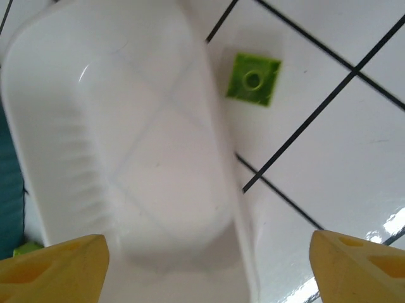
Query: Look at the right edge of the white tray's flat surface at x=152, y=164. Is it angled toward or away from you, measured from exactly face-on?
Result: Toward me
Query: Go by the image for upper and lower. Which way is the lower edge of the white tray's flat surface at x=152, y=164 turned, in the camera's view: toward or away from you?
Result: Away from me
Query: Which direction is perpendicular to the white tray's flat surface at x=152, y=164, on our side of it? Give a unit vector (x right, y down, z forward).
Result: [-0.31, 0.14, -0.94]
